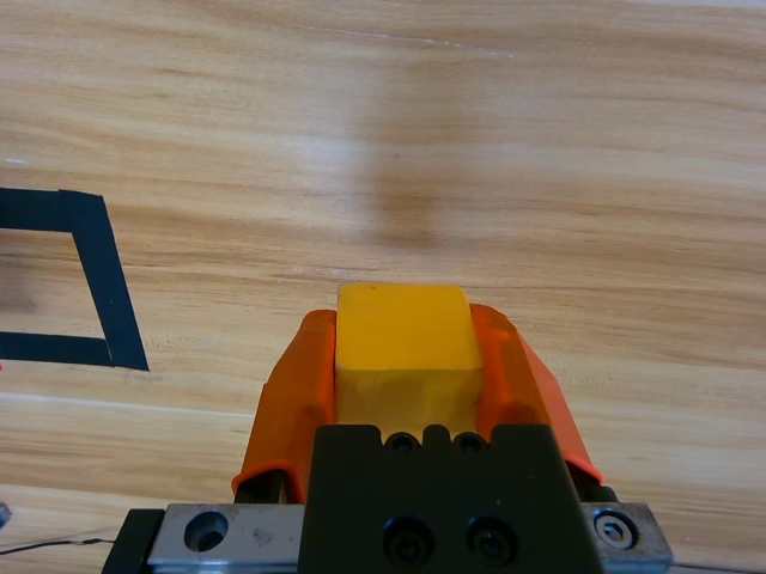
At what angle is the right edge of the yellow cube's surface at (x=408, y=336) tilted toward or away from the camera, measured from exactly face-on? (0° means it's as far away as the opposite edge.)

away from the camera by 5°

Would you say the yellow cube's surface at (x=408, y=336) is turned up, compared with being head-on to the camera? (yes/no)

yes

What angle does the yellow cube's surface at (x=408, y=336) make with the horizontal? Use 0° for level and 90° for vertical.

80°

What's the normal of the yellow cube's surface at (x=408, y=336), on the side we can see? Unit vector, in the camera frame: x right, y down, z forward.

[0.03, -0.75, -0.66]

